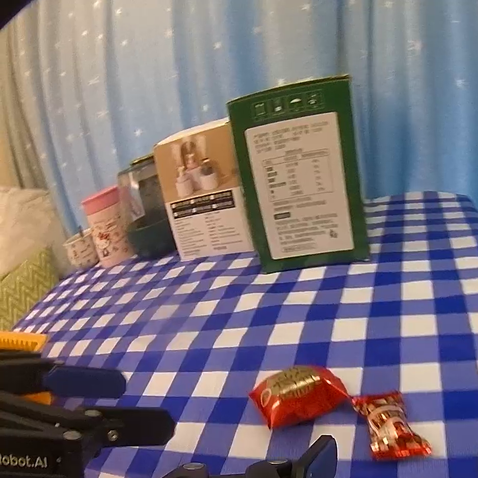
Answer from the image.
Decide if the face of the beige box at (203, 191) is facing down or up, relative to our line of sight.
Down
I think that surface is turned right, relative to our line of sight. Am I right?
Nope
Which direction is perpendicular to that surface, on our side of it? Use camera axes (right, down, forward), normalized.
(-0.45, 0.37, -0.81)
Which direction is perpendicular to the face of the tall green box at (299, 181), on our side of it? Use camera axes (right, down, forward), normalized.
(-0.31, 0.37, -0.87)
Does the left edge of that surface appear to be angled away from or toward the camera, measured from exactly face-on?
Away
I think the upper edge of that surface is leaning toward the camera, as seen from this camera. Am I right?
Yep
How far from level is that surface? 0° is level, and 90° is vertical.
88 degrees
